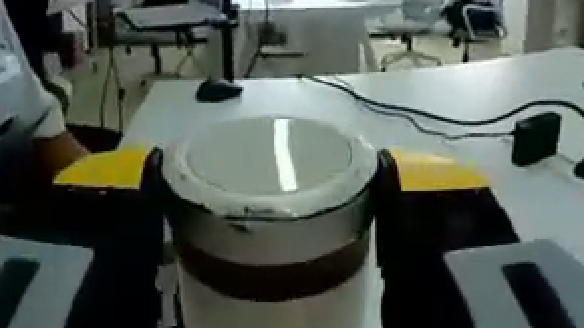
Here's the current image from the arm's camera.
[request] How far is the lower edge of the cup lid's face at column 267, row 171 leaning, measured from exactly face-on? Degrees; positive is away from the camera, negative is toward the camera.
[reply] -53
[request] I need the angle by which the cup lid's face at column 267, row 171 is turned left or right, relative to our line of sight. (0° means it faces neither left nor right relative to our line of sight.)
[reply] left by 1 deg
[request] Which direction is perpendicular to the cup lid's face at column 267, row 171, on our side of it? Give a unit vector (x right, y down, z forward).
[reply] (0.01, -0.81, -0.59)
